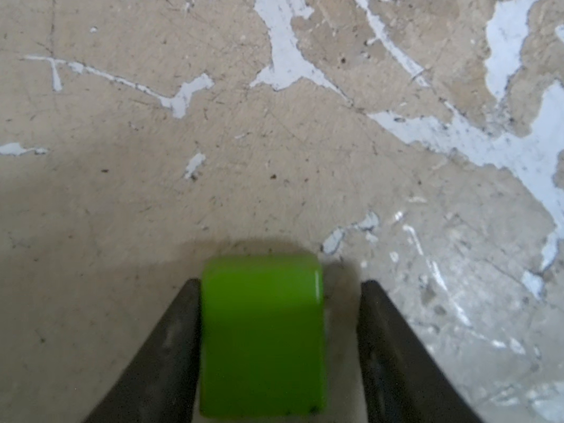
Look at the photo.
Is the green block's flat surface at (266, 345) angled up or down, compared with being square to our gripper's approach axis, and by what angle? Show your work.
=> Normal (right, down, forward): [-0.02, 0.07, -1.00]
Fingers: [-0.01, -0.68, 0.73]
Result: 39 degrees up
